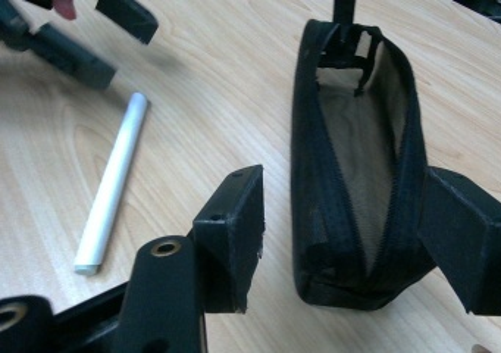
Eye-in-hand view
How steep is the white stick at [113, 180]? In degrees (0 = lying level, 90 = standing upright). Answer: 1 deg
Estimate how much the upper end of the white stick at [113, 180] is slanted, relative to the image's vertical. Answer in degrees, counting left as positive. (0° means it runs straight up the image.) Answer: -18
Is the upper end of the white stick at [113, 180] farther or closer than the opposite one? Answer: Farther
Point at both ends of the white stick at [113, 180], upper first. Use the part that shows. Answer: [141, 93] and [83, 274]
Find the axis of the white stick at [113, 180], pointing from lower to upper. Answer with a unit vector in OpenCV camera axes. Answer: [0.01, -0.81, 0.59]
